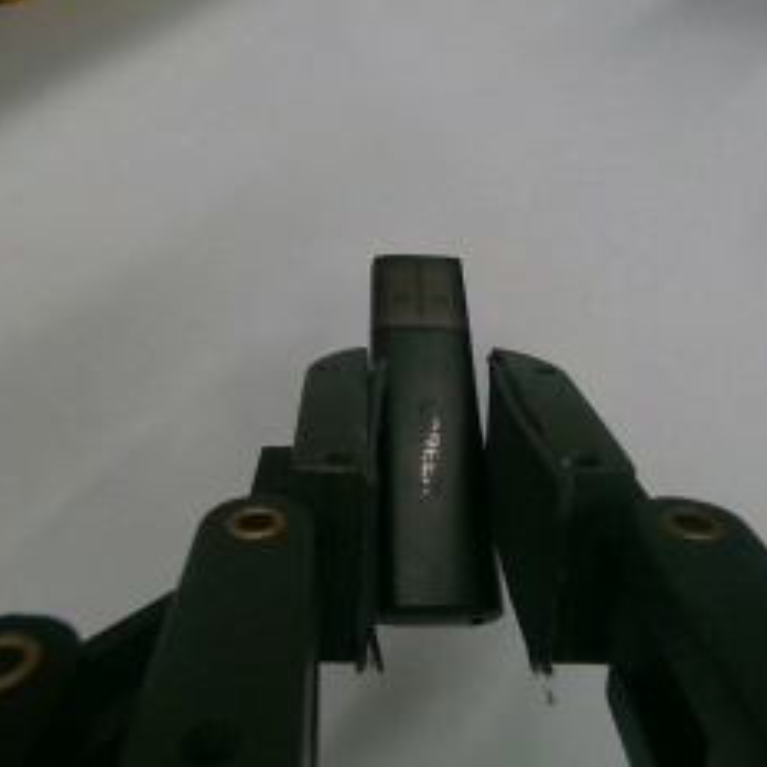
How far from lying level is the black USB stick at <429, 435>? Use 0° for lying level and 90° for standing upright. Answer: 5 degrees
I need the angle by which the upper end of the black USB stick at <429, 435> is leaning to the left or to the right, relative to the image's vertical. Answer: 5 degrees left
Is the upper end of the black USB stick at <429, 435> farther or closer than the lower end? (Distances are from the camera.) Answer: Farther
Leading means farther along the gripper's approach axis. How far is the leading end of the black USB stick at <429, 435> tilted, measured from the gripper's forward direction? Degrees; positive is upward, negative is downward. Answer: 45
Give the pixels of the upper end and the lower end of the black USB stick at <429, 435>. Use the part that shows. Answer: <414, 254> and <445, 624>
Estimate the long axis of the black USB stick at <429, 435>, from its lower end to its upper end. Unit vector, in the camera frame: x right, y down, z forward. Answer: x=-0.05, y=-0.90, z=0.44
